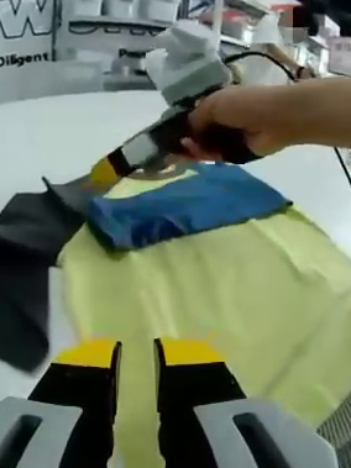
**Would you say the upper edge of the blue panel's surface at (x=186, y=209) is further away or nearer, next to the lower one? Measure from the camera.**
further away

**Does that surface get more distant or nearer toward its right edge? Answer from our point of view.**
more distant

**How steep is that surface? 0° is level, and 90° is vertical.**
1 degree

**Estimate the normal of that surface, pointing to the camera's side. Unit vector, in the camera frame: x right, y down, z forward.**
[0.14, -0.78, -0.61]

